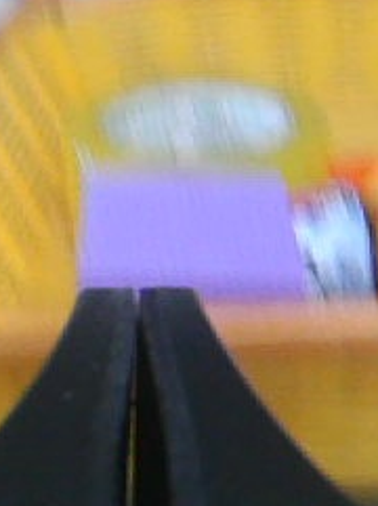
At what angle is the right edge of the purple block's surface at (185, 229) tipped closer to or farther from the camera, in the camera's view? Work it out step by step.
Normal (right, down, forward): (0.01, -0.85, -0.53)
Result: 1 degree farther from the camera

